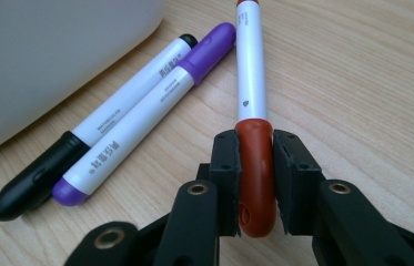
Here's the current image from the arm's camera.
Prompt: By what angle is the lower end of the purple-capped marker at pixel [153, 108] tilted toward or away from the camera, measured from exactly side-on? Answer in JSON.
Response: {"direction": "toward", "degrees": 14}

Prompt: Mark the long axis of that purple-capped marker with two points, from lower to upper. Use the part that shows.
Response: [59, 202] and [234, 27]

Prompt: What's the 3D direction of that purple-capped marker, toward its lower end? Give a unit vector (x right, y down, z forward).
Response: [-0.62, 0.74, -0.26]

